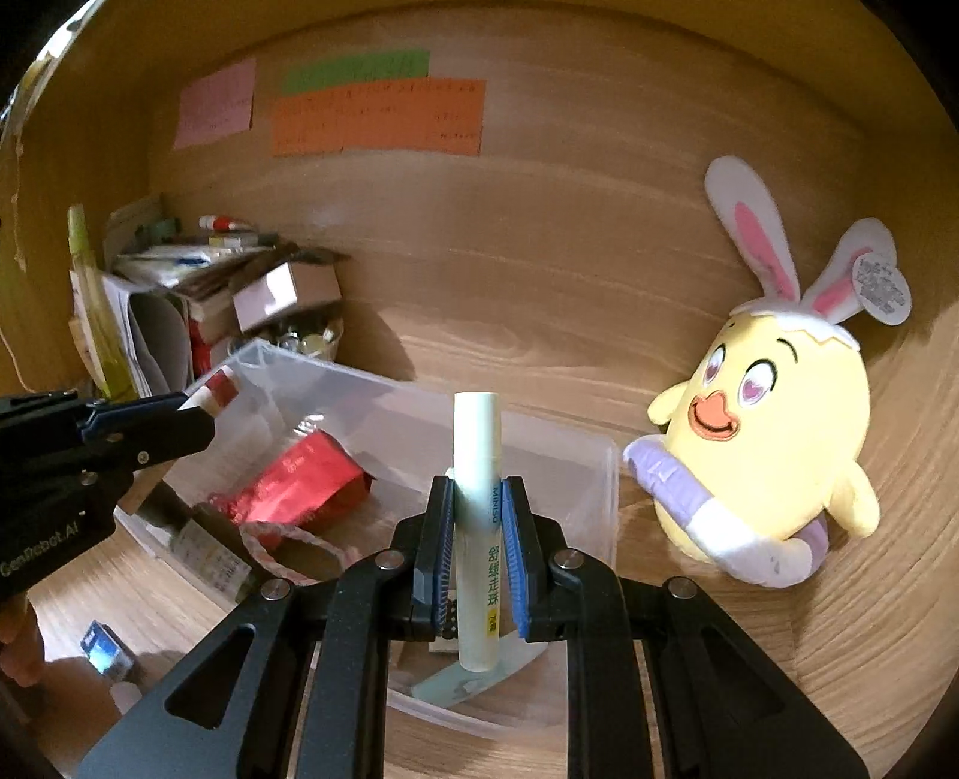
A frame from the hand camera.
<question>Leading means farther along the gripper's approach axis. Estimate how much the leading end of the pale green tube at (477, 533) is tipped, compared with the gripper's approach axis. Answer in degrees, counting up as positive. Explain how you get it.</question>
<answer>Ends: upper (478, 392); lower (476, 672)
Axis, lower to upper (right, down, forward): [0.00, -1.00, 0.06]
Fingers: [-0.02, -0.23, 0.97]
Result: 73</answer>
